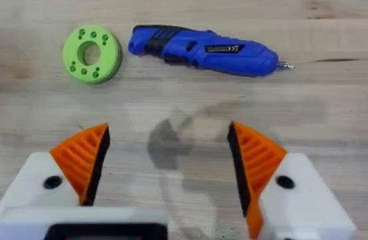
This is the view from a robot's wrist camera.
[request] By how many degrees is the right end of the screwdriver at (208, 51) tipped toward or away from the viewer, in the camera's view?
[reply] 4° toward
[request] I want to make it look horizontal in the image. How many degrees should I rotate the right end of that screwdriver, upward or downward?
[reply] Turn it 11° up
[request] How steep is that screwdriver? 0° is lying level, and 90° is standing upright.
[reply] 2°
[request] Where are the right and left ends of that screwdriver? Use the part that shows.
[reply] (293, 68) and (129, 35)
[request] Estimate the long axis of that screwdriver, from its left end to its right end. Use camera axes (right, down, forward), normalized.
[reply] x=0.96, y=0.25, z=-0.09
